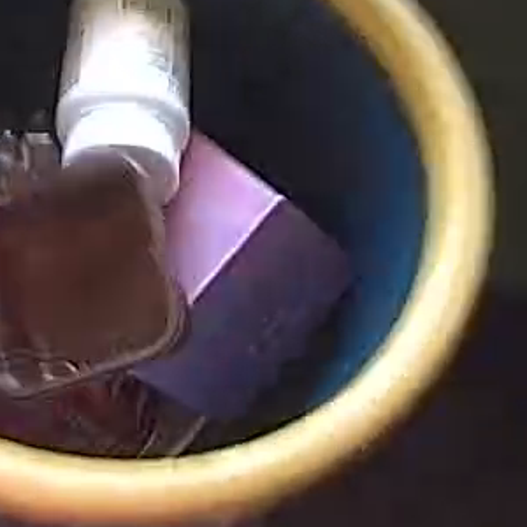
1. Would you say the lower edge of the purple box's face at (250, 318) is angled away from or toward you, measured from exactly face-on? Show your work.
Normal (right, down, forward): [0.54, 0.46, -0.71]
Result: away
